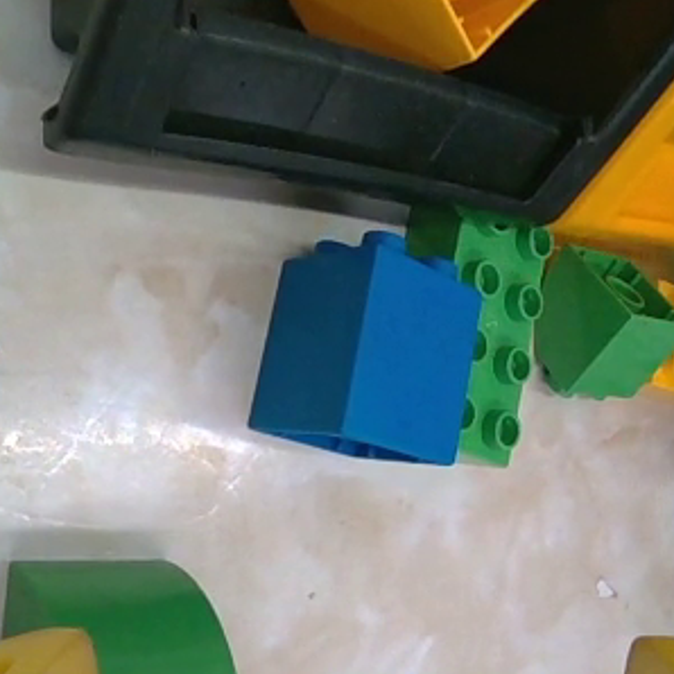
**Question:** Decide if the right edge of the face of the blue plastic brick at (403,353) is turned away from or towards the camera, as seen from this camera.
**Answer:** Away from the camera.

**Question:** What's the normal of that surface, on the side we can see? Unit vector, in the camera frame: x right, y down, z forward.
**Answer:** (0.61, -0.04, -0.79)

